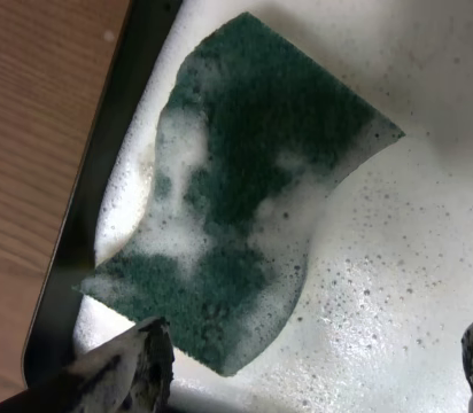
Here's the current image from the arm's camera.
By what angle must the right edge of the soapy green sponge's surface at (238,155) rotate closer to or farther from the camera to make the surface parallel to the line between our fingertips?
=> turn it 1° farther from the camera
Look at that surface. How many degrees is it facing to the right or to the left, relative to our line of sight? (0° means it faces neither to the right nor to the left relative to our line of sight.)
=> 13° to the left
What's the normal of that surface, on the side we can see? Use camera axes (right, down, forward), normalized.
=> (-0.23, 0.19, -0.95)
